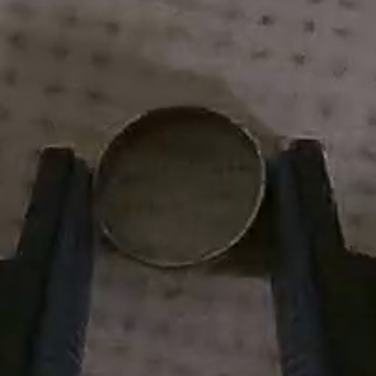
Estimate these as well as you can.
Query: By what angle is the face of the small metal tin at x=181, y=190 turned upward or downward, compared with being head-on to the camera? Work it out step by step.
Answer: Normal (right, down, forward): (-0.08, -0.12, -0.99)
Result: 7° up
